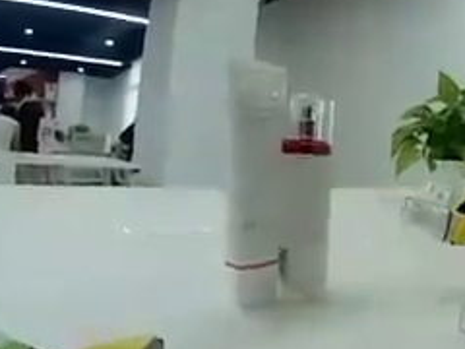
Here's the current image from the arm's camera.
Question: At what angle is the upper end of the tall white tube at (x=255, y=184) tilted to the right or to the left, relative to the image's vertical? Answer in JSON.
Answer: {"direction": "right", "degrees": 2}

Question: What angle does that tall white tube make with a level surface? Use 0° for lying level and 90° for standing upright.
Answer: 89°.

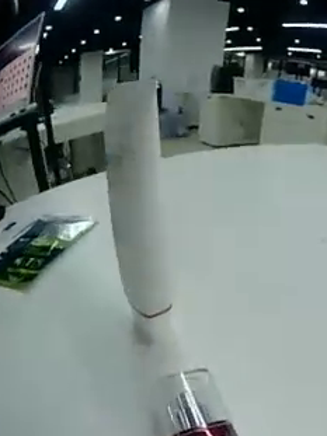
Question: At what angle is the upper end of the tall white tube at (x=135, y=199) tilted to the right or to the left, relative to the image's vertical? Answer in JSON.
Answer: {"direction": "left", "degrees": 5}

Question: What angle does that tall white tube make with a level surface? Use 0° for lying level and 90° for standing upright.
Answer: 84°.

